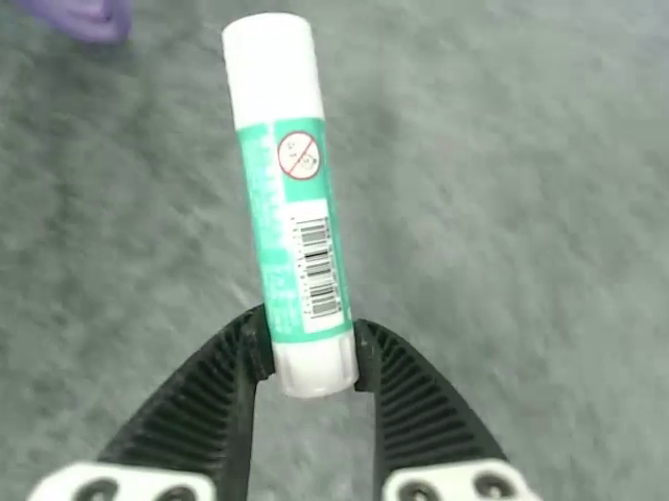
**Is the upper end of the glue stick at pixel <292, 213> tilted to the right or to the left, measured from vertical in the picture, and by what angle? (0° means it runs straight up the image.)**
9 degrees left

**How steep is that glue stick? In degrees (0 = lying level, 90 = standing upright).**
6 degrees

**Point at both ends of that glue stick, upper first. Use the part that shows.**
<260, 14> and <322, 396>

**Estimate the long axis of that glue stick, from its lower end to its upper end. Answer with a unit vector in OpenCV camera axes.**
[-0.15, -0.98, -0.10]

